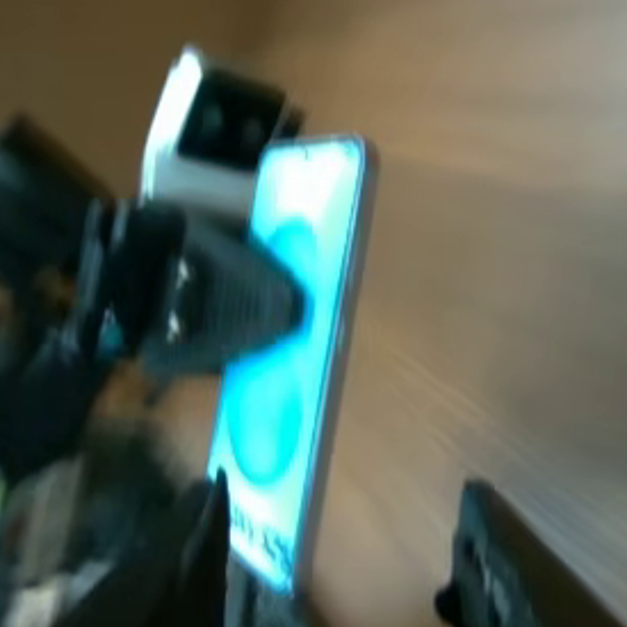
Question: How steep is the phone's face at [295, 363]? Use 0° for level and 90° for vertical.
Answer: 7 degrees.

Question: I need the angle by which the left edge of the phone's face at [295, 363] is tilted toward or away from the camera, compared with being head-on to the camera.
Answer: 56 degrees away from the camera.

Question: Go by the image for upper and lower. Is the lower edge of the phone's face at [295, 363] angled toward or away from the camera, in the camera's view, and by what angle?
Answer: 8 degrees toward the camera.

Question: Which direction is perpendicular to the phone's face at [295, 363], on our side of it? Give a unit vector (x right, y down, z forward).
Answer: x=-0.81, y=-0.11, z=-0.57

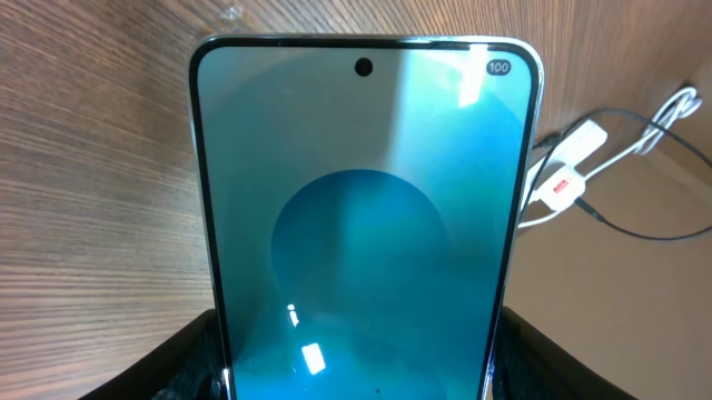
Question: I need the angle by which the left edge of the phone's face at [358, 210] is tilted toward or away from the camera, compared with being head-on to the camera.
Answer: 0 degrees.

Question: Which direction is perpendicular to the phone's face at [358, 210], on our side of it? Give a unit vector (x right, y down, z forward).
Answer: x=-0.01, y=0.31, z=-0.95

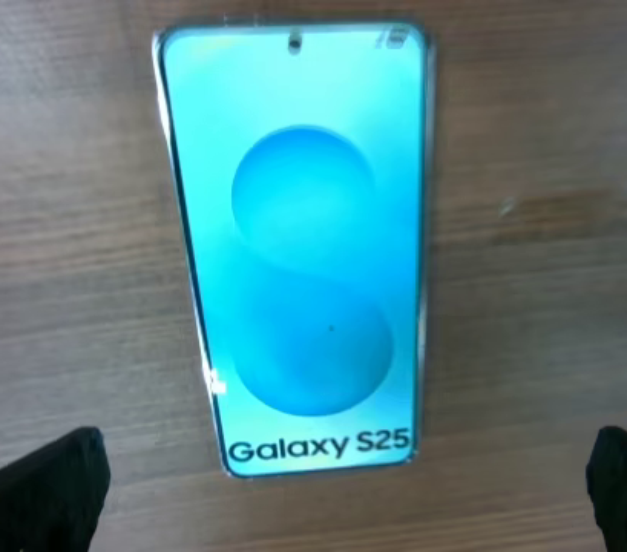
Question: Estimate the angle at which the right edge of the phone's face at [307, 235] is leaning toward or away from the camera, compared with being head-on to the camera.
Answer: 2 degrees away from the camera.

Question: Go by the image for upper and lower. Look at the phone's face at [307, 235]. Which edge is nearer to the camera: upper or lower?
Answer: The upper edge.

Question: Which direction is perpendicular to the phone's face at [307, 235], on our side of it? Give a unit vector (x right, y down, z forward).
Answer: x=0.04, y=0.38, z=-0.92

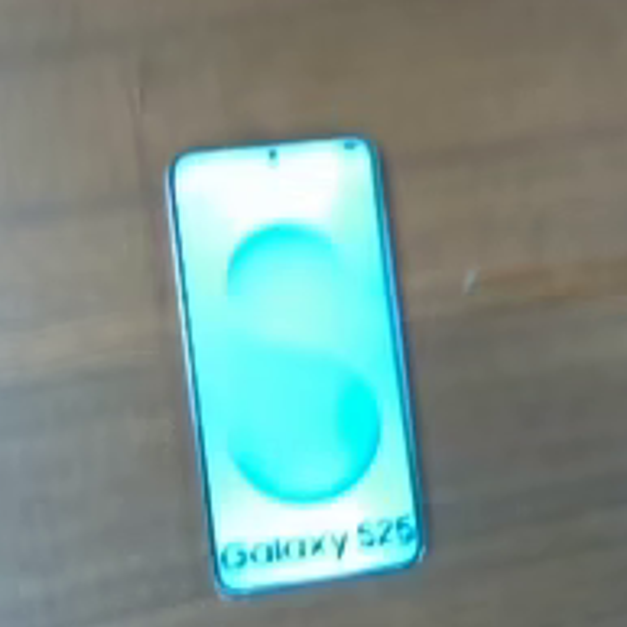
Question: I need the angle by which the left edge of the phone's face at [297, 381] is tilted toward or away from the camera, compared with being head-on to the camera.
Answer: 3 degrees toward the camera.

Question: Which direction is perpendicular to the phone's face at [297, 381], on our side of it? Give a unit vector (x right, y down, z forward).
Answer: x=0.07, y=-0.01, z=-1.00

